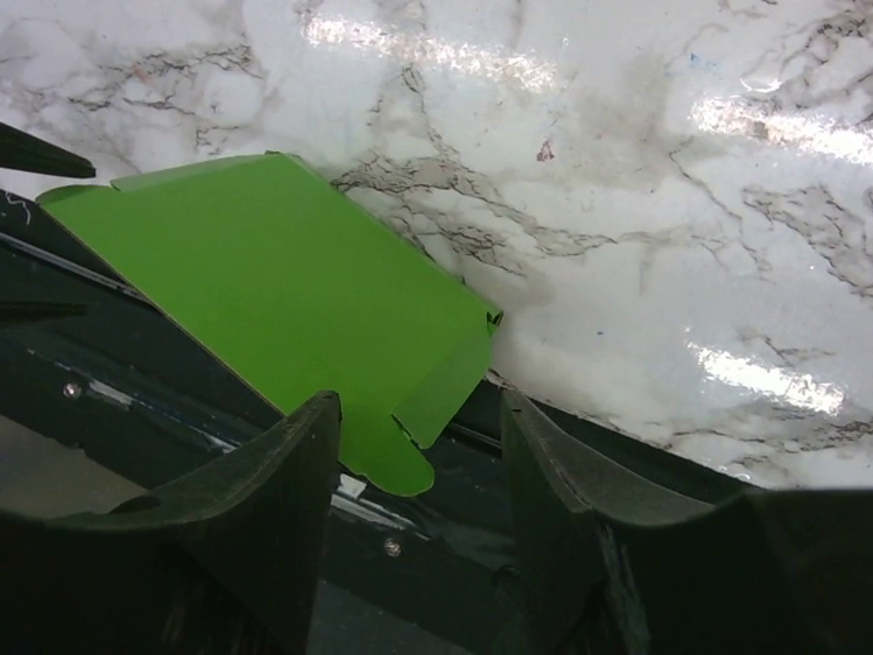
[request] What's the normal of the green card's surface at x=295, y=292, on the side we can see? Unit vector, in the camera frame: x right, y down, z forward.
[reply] x=0.46, y=-0.67, z=-0.59
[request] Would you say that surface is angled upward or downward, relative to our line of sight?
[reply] Up.
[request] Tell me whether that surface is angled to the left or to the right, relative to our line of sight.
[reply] Right.
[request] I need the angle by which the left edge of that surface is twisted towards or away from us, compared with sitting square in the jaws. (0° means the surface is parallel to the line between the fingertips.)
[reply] 28° towards.
